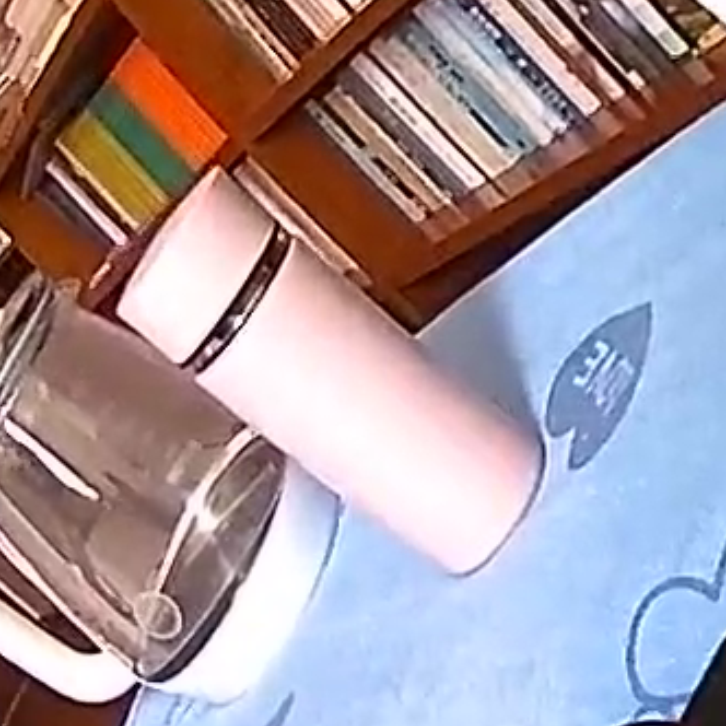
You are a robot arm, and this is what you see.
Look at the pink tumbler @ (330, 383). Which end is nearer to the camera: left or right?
left
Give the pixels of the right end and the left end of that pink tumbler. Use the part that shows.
(508, 536) and (164, 219)
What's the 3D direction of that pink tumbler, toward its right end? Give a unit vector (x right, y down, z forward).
x=0.74, y=0.63, z=0.25
